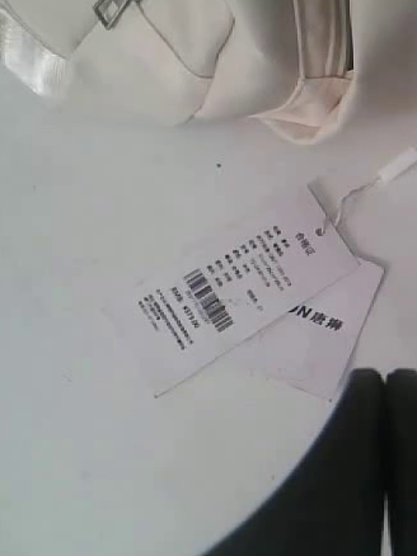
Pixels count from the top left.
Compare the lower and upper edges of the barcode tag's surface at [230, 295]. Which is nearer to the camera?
lower
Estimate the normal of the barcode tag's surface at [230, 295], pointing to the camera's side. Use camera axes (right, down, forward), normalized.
x=-0.15, y=-0.19, z=-0.97
